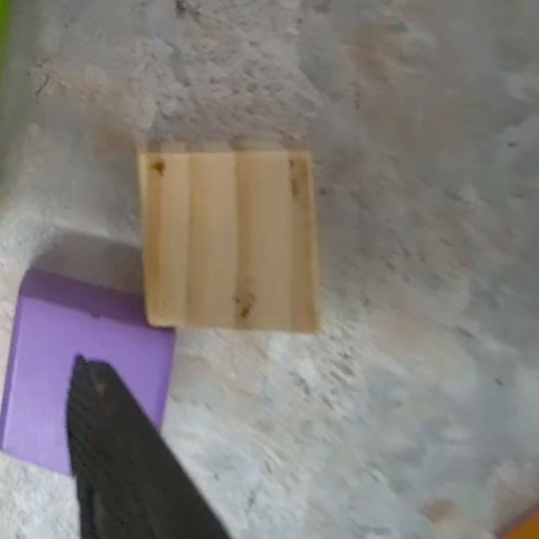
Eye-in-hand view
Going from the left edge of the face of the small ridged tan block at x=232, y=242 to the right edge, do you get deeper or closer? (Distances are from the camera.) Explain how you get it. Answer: Normal (right, down, forward): x=0.17, y=0.28, z=-0.94
Result: deeper
